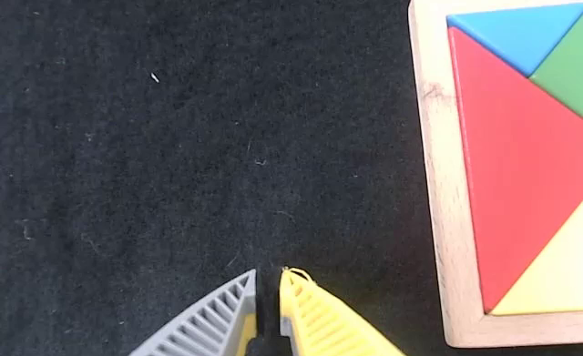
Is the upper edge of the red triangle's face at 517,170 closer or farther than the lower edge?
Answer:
farther
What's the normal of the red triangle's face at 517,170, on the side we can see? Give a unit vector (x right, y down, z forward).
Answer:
x=-0.06, y=-0.19, z=-0.98
